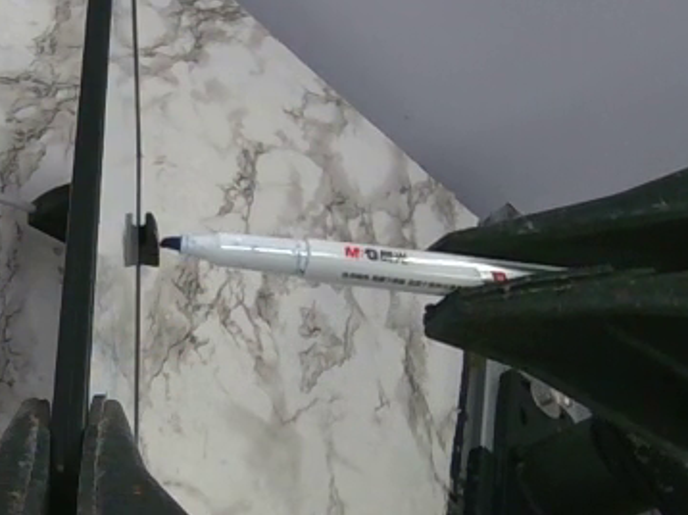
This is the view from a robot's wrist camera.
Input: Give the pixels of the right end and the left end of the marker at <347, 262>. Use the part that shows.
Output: <556, 282> and <160, 244>
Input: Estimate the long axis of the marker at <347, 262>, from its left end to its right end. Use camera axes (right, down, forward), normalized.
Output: [0.97, 0.10, 0.22]
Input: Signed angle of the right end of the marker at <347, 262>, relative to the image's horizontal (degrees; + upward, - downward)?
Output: -5
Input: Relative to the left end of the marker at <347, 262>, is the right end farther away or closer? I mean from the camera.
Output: farther away
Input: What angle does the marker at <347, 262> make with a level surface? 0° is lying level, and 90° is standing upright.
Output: 29 deg
